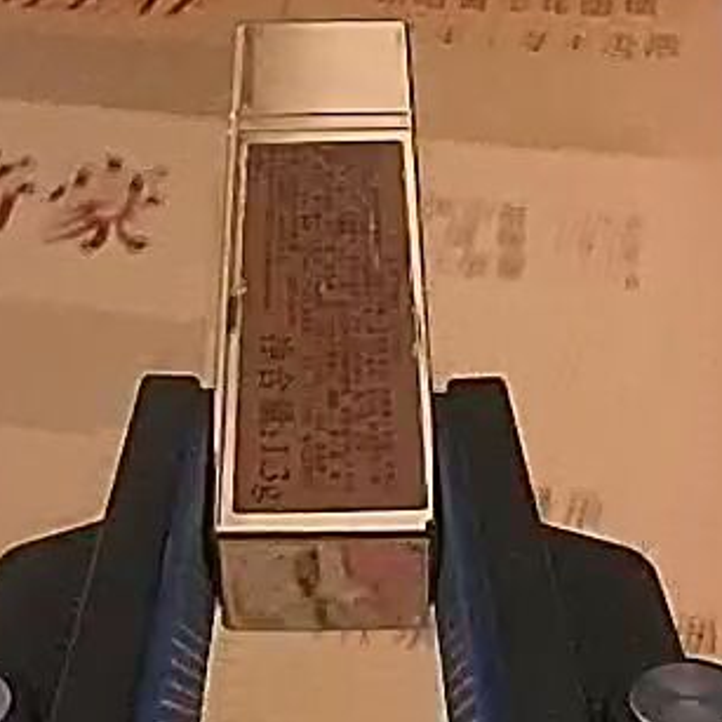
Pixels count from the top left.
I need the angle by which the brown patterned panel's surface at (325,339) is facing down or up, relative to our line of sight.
Up by 30 deg
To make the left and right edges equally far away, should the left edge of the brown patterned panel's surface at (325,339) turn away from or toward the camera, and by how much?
Turn it toward the camera by 4 deg
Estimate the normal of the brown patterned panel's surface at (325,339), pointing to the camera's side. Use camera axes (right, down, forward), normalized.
[-0.05, -0.48, -0.88]
